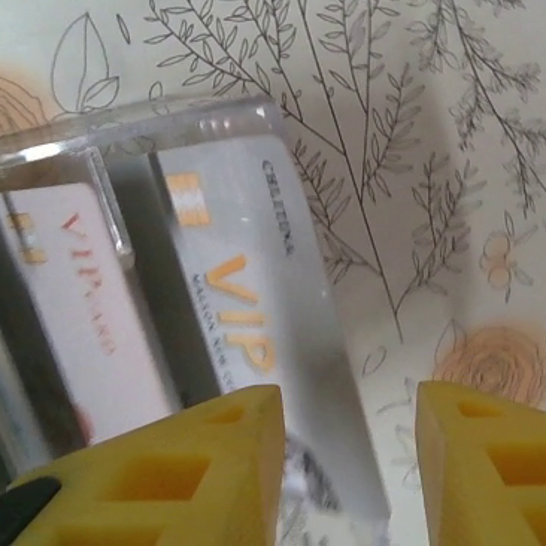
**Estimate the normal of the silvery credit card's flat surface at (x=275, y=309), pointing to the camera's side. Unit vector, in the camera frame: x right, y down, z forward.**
x=-0.53, y=0.42, z=-0.73

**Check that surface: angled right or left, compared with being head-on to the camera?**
Left.

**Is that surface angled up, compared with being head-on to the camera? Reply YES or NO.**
NO

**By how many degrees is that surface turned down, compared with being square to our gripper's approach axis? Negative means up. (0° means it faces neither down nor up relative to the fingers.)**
-6

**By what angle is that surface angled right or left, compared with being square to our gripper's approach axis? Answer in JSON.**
{"direction": "left", "degrees": 26}

